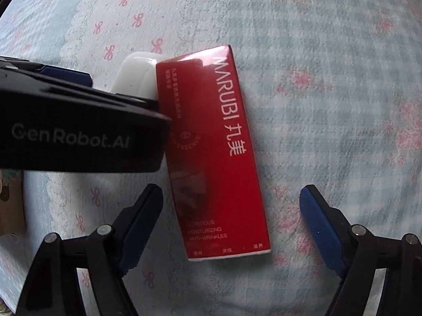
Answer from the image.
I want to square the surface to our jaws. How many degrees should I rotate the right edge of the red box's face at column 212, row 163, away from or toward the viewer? turn it away from the viewer by 6 degrees
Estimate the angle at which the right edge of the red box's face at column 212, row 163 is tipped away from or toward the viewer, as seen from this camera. toward by 11 degrees
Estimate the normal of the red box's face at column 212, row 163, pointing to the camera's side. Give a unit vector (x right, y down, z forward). (-0.20, 0.01, -0.98)
